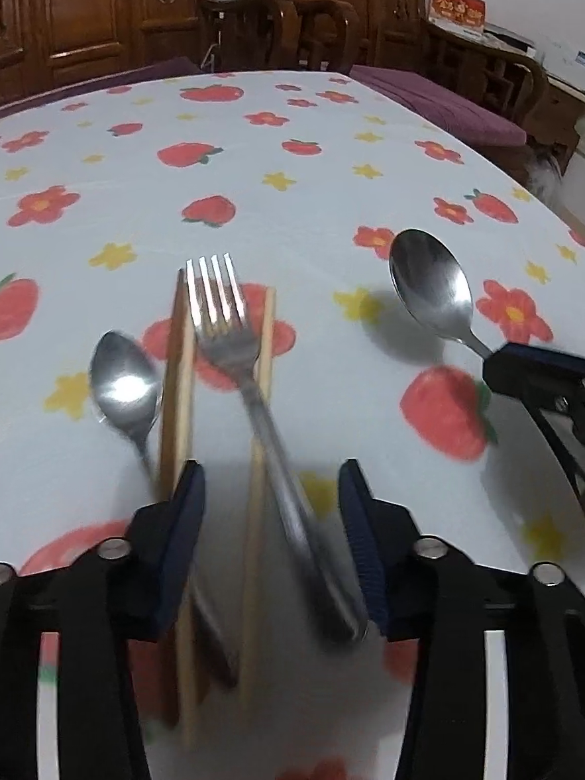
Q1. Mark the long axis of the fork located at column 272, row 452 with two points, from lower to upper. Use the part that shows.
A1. column 349, row 645 and column 199, row 256

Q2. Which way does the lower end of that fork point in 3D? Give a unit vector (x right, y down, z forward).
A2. x=0.36, y=0.82, z=-0.44

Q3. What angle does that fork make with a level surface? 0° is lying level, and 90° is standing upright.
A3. 2°

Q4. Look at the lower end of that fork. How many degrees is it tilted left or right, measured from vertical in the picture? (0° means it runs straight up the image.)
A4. right by 21°

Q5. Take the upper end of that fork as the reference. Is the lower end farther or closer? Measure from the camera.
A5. closer

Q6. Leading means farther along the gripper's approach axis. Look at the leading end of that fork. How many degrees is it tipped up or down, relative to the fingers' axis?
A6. up by 42°

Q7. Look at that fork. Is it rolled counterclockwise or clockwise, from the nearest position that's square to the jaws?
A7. counterclockwise

